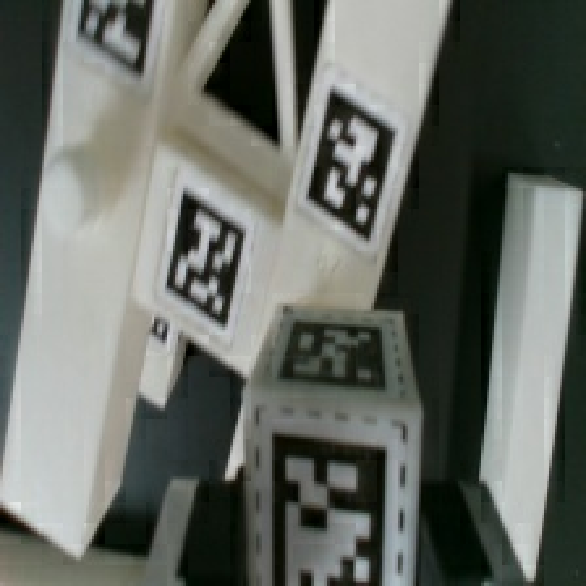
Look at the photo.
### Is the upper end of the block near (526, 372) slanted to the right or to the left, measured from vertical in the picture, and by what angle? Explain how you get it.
Ends: upper (545, 178); lower (508, 567)
Result: 5 degrees right

